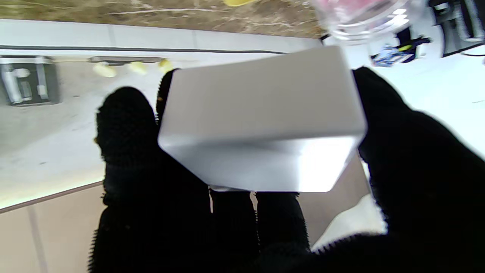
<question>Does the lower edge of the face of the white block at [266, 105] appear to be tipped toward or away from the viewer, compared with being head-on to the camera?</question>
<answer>toward</answer>
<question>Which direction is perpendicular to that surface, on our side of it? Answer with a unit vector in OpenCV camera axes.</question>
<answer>[-0.15, -0.37, -0.92]</answer>
